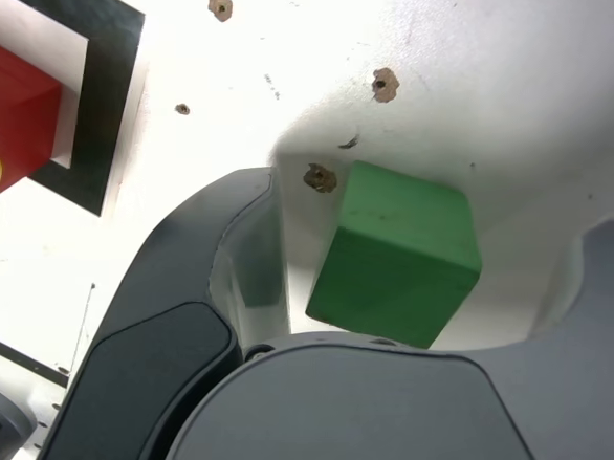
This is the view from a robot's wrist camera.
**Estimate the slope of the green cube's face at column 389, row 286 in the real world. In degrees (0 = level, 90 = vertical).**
6 degrees.

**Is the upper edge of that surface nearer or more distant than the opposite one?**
Nearer.

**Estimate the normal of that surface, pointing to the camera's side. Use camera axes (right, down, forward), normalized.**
[-0.17, 0.51, -0.85]

